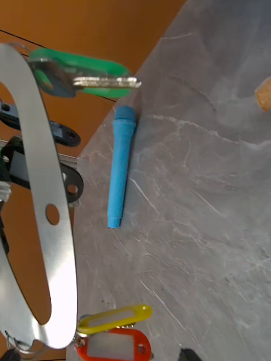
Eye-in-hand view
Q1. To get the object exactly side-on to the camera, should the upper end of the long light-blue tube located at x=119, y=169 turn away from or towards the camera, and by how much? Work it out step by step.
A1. Ends: upper x=127, y=105; lower x=113, y=228
Axis, lower to upper (right, down, forward): [0.12, -0.99, 0.06]
Result: turn it towards the camera by 6 deg

